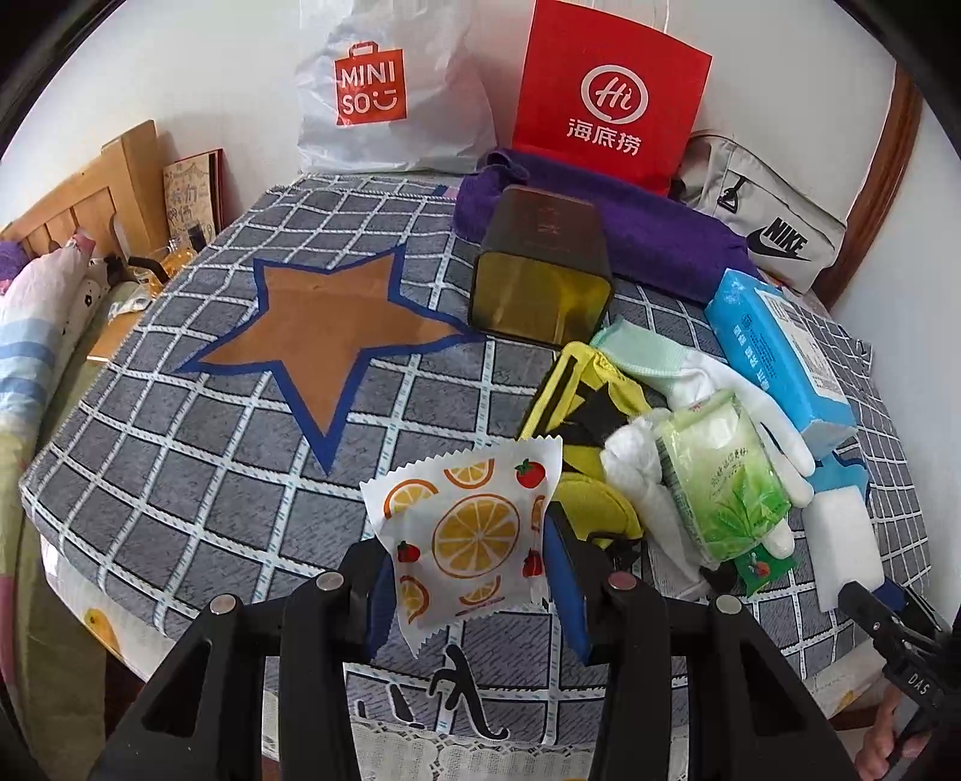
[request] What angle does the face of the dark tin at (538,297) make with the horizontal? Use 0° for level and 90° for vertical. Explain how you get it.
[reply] Normal (right, down, forward): x=-0.18, y=0.76, z=-0.62
Up: x=0.14, y=-0.61, z=-0.78
Result: 90°
